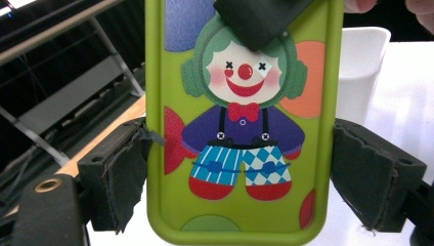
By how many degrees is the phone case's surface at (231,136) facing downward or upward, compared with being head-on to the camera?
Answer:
11 degrees down
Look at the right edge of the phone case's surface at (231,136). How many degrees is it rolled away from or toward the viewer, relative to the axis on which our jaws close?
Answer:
3 degrees toward
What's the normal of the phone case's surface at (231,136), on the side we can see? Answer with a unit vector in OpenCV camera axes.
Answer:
(-0.05, 0.13, -0.99)
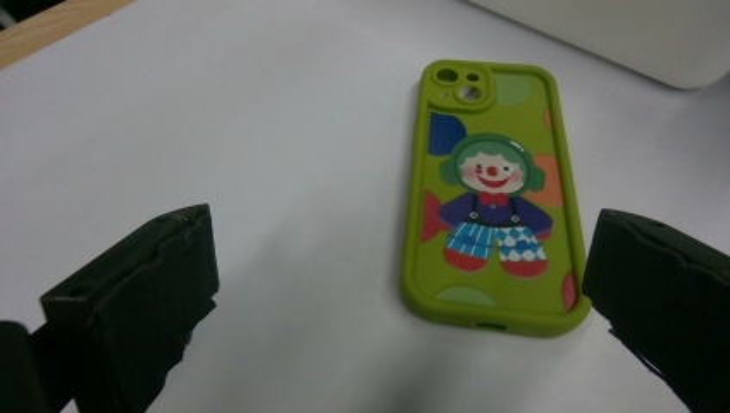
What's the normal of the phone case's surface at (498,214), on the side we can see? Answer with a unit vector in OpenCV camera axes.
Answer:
(-0.04, -0.51, -0.86)
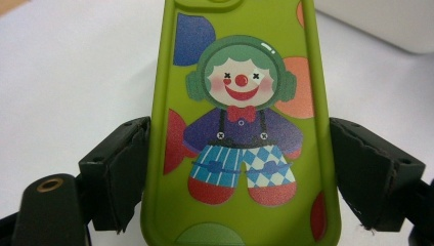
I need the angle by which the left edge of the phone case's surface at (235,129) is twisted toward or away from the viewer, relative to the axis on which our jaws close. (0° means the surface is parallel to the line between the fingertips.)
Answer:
0 degrees
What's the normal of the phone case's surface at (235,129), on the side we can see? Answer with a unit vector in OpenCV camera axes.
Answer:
(0.00, -0.28, -0.96)
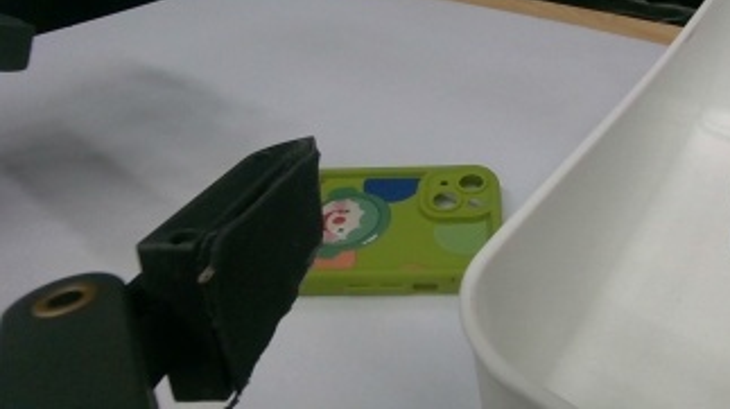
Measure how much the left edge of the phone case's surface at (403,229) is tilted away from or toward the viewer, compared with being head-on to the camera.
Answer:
10 degrees away
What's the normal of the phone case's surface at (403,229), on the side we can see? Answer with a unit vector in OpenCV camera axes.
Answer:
(-0.17, -0.72, -0.67)
